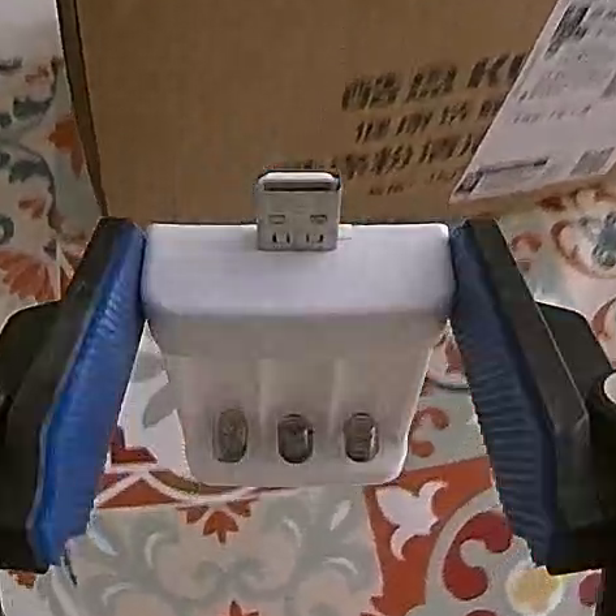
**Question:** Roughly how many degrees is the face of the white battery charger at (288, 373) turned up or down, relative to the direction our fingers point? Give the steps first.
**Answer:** Normal (right, down, forward): x=0.04, y=0.78, z=-0.62
Fingers: x=-0.02, y=-0.57, z=0.82
Result: down by 17 degrees

